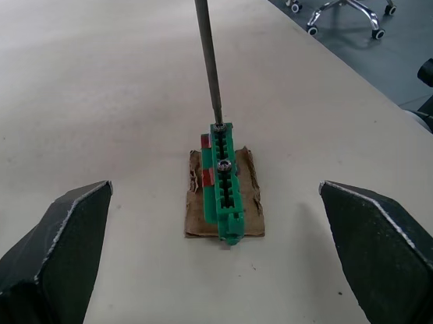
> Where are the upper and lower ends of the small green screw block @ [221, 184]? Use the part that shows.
[212, 124] and [230, 245]
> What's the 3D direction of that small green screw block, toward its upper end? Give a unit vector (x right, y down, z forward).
[-0.10, -0.75, 0.65]
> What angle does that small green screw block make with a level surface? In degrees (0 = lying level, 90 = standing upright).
2 degrees.
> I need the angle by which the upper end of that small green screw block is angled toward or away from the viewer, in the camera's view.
Away by 38 degrees.
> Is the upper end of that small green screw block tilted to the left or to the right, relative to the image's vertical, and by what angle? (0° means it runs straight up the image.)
Left by 8 degrees.
